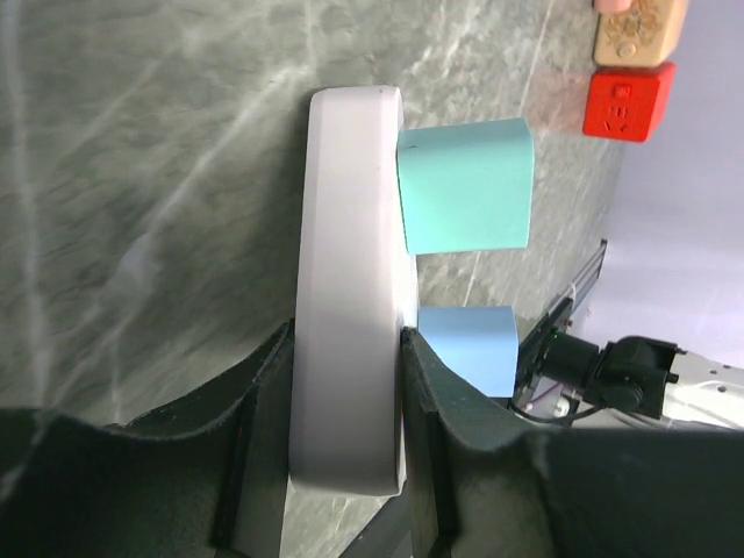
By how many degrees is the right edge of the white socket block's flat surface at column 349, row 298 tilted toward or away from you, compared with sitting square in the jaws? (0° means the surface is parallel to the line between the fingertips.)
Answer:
Toward me by 4°.
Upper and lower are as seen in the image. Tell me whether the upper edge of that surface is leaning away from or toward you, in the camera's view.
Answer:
Away from me.
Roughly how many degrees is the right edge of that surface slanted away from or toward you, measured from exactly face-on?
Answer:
Toward me by 7°.
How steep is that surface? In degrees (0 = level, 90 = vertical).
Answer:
68°.
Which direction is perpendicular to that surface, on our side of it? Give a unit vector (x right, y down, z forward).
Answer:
x=-0.08, y=-0.27, z=-0.96
